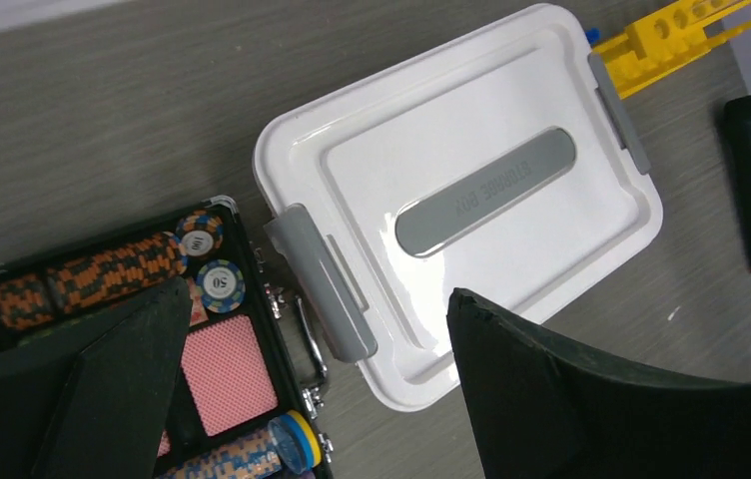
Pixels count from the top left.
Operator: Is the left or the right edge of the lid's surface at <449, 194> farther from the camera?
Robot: The right edge.
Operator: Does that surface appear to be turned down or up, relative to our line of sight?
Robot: Up.
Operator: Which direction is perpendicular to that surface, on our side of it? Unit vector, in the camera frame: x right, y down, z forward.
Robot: x=0.38, y=-0.07, z=-0.92
